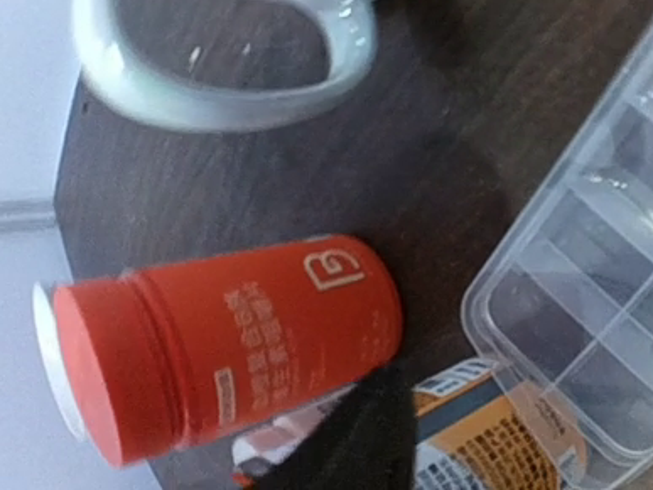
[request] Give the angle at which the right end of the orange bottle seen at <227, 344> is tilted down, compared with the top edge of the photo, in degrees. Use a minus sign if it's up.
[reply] -16
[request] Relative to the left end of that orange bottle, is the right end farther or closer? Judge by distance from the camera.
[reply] farther
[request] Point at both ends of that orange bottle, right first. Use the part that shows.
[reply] <395, 290> and <53, 391>
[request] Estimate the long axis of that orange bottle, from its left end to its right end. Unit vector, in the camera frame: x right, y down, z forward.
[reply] [0.78, -0.18, 0.60]
